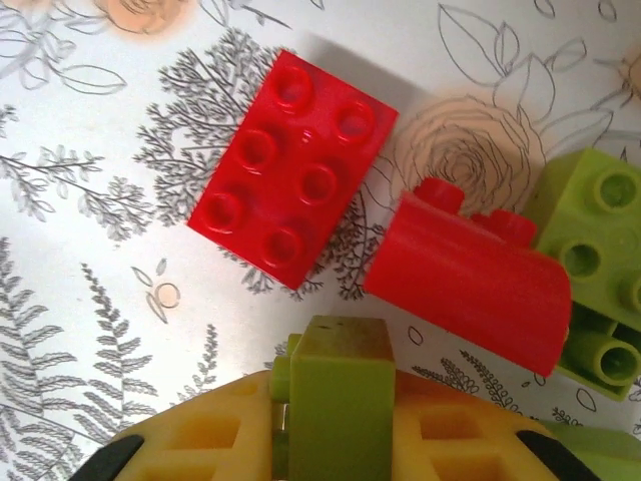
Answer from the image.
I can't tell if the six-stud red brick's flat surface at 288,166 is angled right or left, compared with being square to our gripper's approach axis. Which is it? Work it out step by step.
Normal (right, down, forward): x=-0.15, y=0.01, z=-0.99
Fingers: x=0.00, y=-0.42, z=0.91
Result: left
